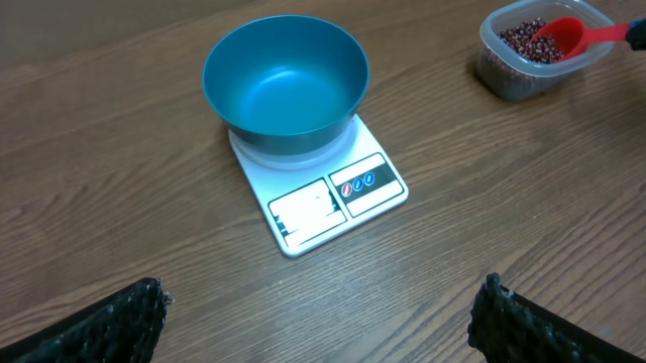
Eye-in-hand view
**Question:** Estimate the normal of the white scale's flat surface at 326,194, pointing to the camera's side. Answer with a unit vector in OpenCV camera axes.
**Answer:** (0.05, -0.39, -0.92)

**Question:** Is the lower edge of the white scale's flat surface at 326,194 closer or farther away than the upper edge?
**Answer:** closer

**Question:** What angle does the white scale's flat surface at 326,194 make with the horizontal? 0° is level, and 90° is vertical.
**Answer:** 7°

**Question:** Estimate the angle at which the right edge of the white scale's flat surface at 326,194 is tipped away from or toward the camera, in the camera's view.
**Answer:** 4° away

